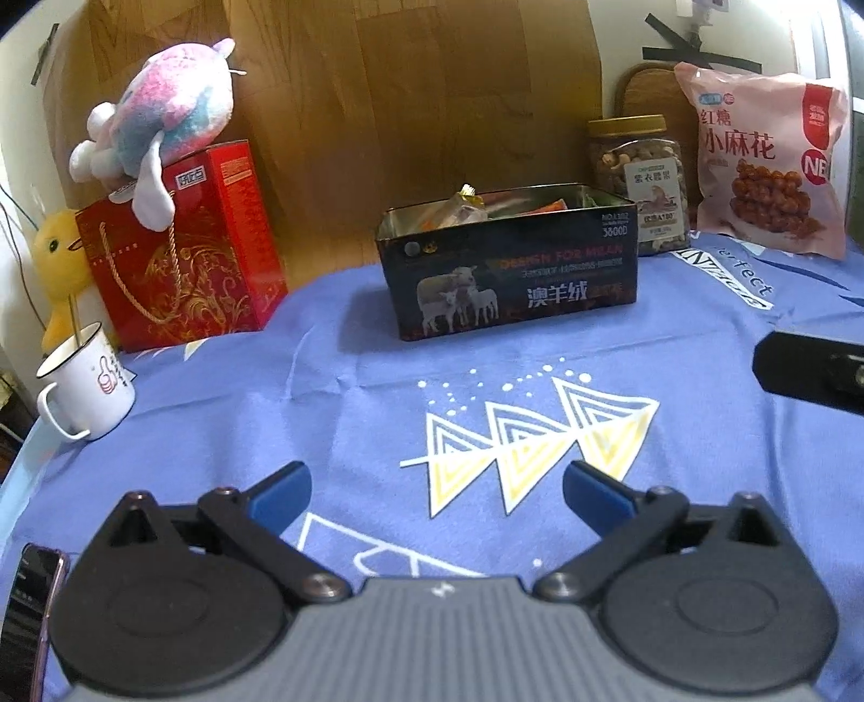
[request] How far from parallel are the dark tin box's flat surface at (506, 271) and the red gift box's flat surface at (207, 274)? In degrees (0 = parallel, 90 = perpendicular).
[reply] 1°
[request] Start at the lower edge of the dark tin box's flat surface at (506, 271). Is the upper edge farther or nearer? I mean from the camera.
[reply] nearer
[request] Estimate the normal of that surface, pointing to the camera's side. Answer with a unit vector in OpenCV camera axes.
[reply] (0.06, 0.50, -0.86)
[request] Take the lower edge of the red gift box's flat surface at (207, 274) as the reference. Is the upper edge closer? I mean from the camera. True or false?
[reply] true
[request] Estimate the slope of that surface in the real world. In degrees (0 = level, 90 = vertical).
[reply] 87°
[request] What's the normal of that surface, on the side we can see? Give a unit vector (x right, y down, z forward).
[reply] (0.07, 0.52, -0.85)
